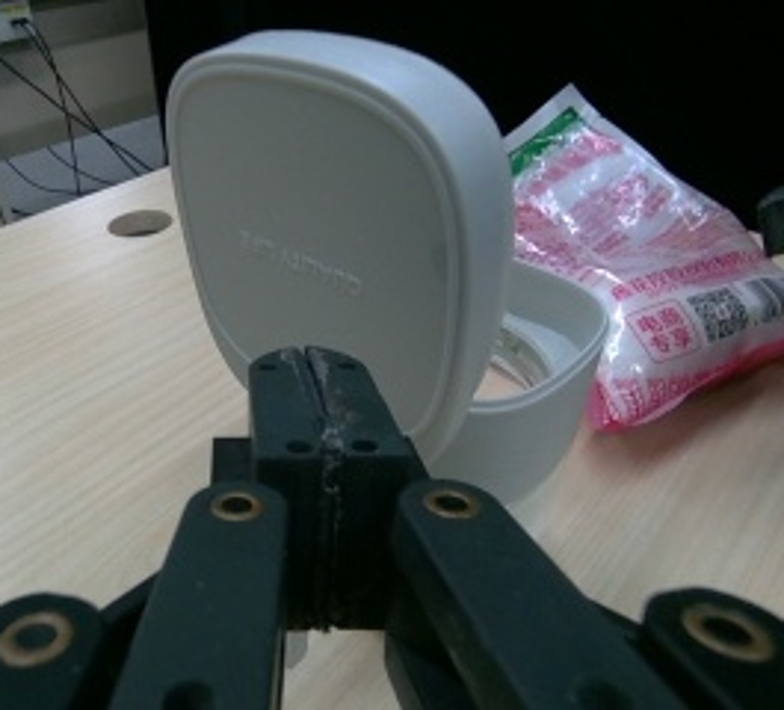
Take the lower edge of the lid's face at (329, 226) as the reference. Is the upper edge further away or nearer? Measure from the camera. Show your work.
Normal (right, down, forward): [-0.60, 0.50, -0.62]
Result: nearer
